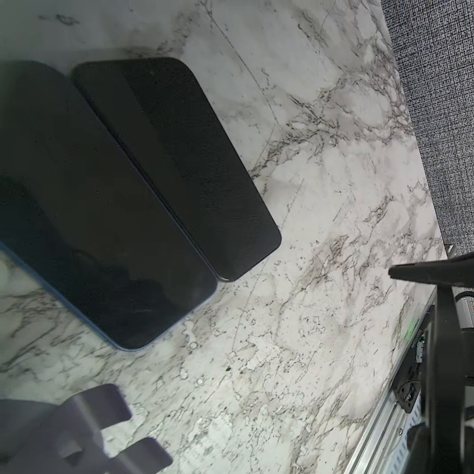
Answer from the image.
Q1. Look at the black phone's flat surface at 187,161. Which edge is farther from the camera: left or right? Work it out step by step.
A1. Normal (right, down, forward): (0.55, -0.11, -0.83)
Result: The right edge.

